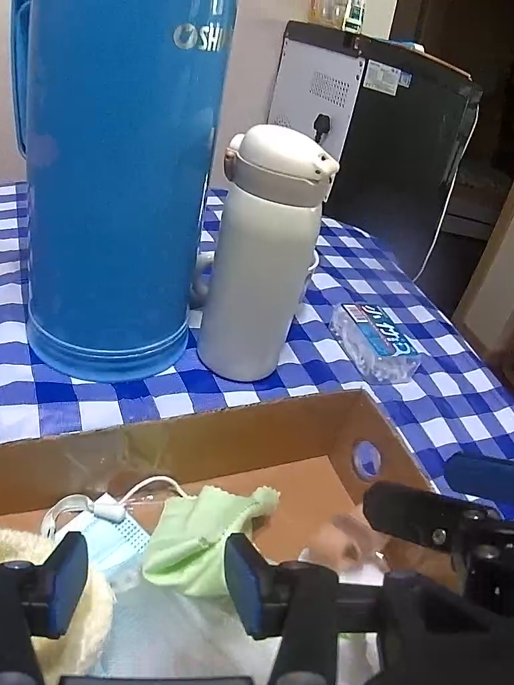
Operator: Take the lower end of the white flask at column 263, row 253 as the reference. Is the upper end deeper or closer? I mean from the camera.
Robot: Closer.
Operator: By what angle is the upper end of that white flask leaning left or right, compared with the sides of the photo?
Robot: 12 deg right.
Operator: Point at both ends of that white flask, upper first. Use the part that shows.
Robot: column 288, row 127 and column 233, row 381
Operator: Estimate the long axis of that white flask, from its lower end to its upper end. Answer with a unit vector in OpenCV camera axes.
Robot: (0.21, -0.80, -0.57)
